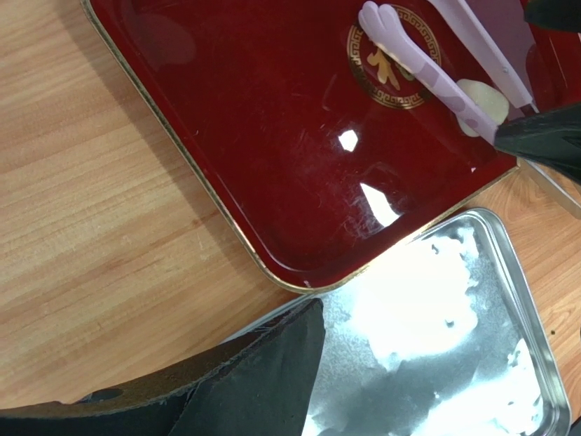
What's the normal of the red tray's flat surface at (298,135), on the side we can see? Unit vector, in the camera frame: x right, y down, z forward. x=0.18, y=0.00, z=-0.98
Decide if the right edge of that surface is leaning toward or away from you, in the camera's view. Away.
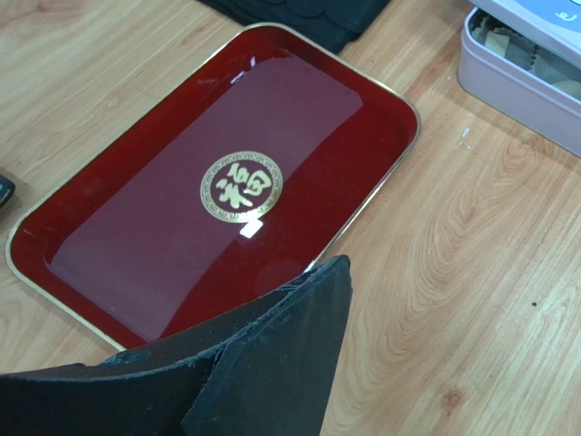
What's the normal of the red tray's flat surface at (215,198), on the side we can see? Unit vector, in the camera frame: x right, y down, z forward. x=-0.22, y=-0.36, z=-0.91
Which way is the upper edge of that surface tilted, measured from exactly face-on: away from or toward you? Away.
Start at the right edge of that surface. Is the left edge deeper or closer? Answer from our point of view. Deeper.
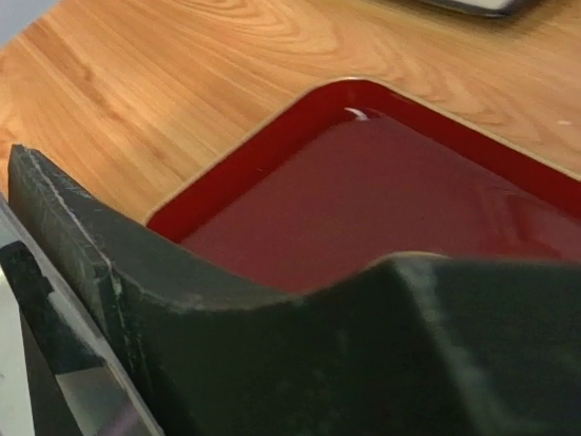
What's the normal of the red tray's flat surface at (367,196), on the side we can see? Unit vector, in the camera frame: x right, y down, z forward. x=-0.23, y=-0.52, z=-0.82
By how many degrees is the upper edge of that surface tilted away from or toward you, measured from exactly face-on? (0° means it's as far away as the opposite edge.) Away by 33°.
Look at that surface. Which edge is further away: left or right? Left.
